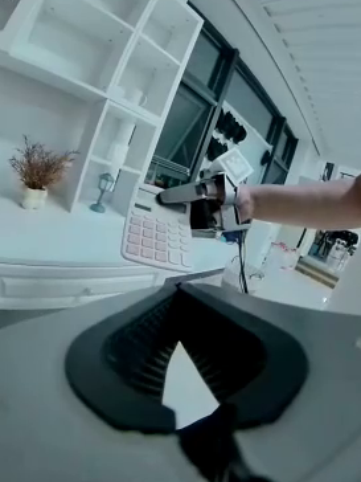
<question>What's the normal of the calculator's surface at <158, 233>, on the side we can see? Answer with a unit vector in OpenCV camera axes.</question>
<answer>[0.48, -0.48, -0.74]</answer>
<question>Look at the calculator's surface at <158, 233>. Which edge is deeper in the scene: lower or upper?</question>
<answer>upper</answer>
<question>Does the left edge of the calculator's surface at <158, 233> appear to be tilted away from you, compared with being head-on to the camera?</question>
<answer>no</answer>
